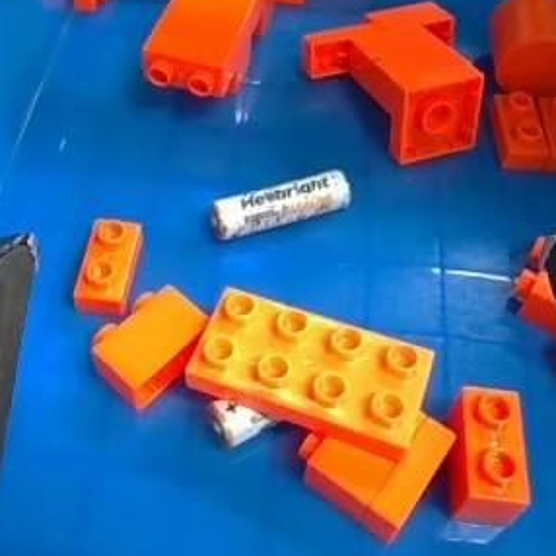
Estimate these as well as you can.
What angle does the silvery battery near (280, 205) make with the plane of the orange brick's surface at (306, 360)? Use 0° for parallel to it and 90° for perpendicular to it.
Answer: 4°
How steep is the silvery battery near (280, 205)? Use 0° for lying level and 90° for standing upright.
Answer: 4°
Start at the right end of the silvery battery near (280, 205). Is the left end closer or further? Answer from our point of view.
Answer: closer
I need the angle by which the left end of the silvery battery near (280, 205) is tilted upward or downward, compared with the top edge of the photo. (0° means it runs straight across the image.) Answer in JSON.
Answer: {"direction": "down", "degrees": 15}
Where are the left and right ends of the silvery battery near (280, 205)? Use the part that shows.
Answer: (212, 222) and (348, 187)
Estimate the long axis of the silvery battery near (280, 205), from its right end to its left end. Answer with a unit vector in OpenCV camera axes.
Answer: [-0.91, 0.27, -0.33]
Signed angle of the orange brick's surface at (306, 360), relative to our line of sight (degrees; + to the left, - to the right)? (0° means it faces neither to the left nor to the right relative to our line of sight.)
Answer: -5
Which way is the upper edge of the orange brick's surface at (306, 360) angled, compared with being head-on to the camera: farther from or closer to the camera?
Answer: farther
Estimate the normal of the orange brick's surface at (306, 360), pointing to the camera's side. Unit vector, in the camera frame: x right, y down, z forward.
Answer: [0.05, -0.58, -0.81]
